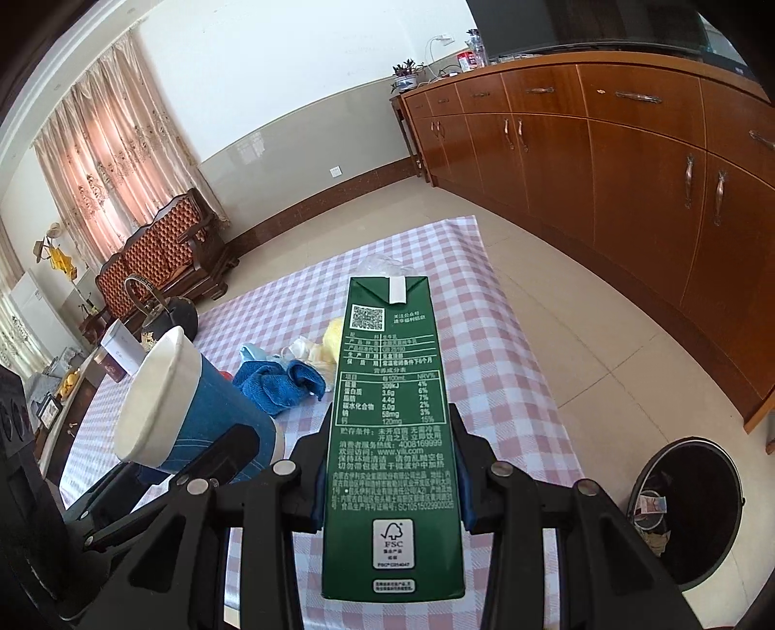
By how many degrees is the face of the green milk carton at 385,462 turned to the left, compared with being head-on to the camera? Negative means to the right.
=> 5
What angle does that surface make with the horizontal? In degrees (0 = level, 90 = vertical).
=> 16°
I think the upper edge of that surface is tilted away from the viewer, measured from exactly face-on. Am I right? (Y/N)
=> Y
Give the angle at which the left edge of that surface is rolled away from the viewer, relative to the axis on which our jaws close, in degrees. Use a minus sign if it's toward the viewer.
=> 4
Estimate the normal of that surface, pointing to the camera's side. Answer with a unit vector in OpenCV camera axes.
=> x=-0.07, y=-0.71, z=-0.71
